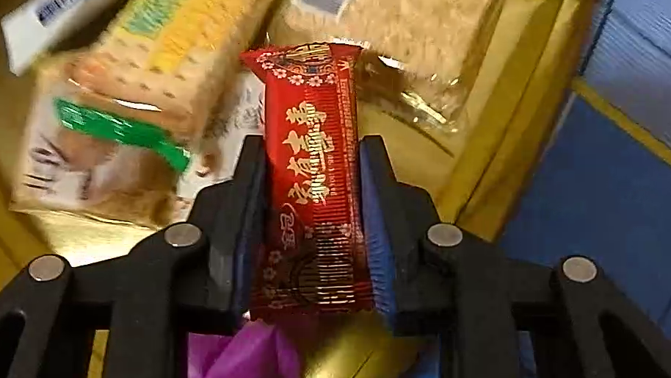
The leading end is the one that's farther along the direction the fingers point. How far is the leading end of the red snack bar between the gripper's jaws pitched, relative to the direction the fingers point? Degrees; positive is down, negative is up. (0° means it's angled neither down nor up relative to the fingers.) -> -44
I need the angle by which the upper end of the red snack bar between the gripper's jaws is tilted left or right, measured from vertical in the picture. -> Right by 1 degree
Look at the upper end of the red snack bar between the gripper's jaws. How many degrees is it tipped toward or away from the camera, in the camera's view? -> Away from the camera by 13 degrees
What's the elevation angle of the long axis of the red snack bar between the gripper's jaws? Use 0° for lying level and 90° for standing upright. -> 2 degrees
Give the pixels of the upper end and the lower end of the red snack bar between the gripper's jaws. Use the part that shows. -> 313,43 and 308,317
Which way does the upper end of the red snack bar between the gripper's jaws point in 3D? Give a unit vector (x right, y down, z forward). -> [0.00, -0.98, 0.19]
